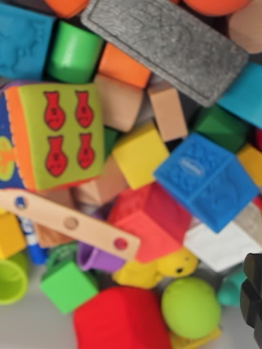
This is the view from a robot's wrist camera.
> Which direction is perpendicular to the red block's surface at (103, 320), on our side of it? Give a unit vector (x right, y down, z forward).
x=-0.53, y=-0.28, z=-0.80
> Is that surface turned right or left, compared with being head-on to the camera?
Left.
